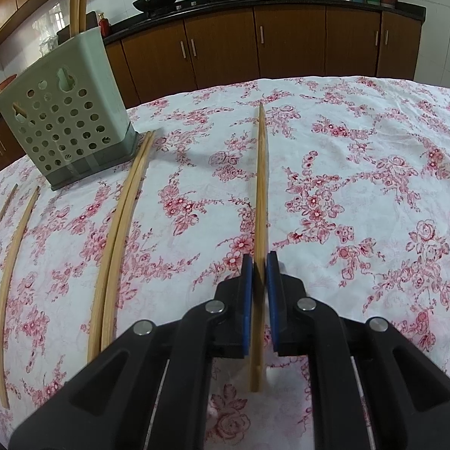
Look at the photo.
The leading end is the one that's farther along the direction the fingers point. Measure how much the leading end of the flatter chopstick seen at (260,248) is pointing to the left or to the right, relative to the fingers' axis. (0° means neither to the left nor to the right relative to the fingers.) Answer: 2° to the right
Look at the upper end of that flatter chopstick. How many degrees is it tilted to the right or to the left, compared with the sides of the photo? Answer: 2° to the right
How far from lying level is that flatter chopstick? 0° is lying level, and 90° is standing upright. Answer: 0°
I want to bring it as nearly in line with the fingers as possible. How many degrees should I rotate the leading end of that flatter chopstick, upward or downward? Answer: Turn it 35° downward
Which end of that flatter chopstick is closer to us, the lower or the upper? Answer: The lower end
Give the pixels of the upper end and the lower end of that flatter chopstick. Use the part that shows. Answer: (263,102) and (256,391)
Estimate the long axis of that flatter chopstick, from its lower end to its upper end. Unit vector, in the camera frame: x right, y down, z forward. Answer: [0.11, -0.82, 0.57]
